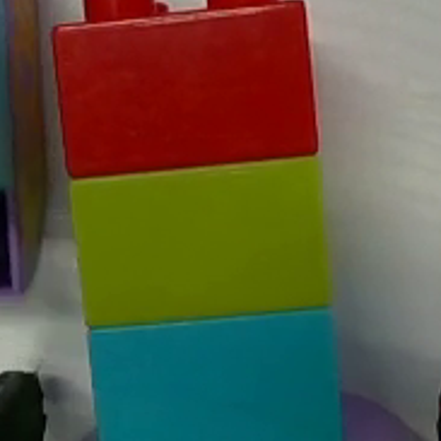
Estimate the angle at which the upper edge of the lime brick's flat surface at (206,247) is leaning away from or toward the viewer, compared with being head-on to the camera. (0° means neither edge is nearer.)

toward by 5°

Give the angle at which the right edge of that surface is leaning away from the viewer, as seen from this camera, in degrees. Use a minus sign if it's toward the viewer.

-4

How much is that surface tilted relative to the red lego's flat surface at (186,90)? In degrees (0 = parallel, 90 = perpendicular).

1°

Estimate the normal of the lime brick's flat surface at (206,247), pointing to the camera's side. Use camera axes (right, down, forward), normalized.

[-0.06, 0.05, -1.00]

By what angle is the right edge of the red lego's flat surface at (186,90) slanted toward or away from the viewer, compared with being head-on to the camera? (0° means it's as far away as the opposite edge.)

toward by 5°

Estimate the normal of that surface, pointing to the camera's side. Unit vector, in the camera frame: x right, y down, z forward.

[-0.05, 0.04, -1.00]

